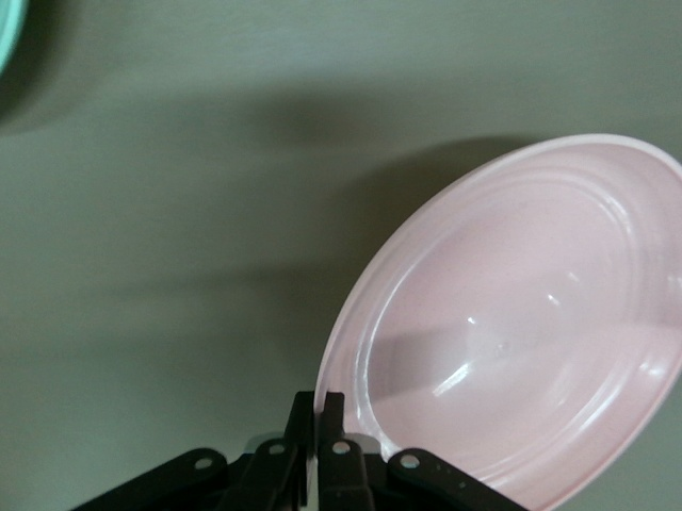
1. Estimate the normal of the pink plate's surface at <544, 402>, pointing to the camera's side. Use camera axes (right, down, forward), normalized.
[0.07, 0.33, -0.94]
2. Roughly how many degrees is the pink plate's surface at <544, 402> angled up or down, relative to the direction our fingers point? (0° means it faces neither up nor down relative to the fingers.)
15° down.
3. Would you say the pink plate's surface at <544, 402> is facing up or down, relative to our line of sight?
Down.
